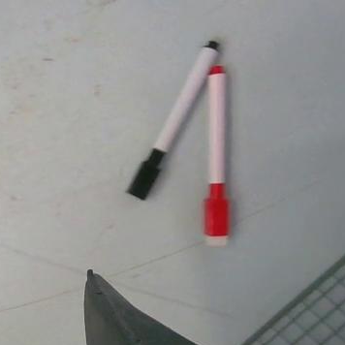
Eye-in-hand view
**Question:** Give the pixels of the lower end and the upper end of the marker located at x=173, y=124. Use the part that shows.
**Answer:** x=136, y=196 and x=215, y=41

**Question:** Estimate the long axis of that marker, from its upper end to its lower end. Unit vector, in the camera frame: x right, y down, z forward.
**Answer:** (-0.44, 0.90, -0.08)

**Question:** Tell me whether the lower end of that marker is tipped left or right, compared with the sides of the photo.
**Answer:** Left

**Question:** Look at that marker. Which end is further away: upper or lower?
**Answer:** Upper

